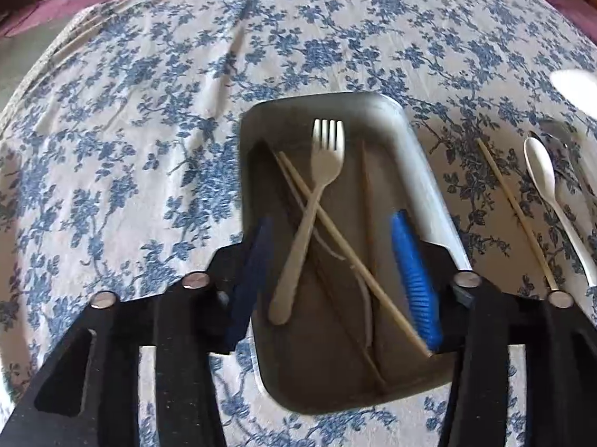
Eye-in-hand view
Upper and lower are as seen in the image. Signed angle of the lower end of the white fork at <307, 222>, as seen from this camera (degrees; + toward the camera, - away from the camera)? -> 16
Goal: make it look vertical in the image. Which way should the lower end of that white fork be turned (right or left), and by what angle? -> Turn it 18 degrees right
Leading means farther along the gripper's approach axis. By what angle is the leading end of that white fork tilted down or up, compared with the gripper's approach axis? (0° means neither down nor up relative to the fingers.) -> 44 degrees up
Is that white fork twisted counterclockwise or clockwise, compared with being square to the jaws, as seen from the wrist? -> Clockwise
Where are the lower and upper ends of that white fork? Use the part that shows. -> <274, 324> and <339, 120>
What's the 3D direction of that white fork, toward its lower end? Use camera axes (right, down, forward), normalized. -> [-0.30, 0.92, -0.24]
